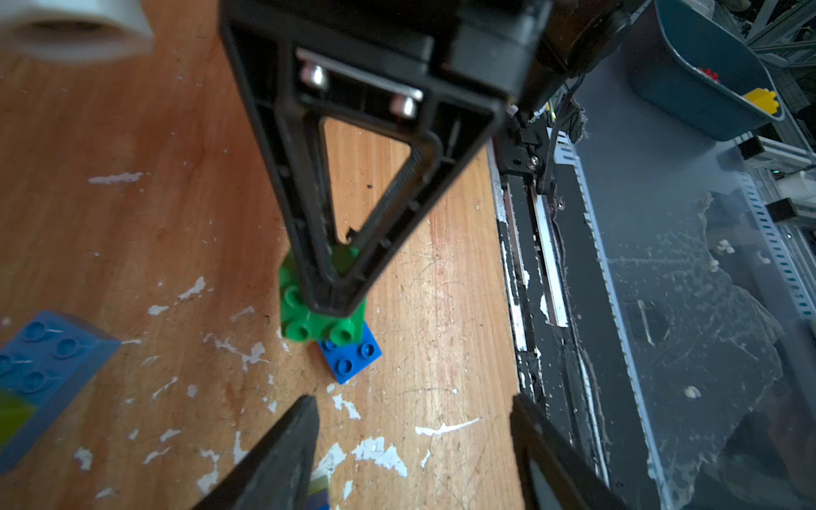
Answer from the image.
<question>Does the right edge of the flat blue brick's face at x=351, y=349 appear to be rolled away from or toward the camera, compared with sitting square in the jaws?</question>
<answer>away</answer>
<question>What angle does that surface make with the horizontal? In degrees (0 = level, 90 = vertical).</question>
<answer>16°</answer>
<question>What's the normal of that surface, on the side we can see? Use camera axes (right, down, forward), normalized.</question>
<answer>[0.14, -0.08, -0.99]</answer>
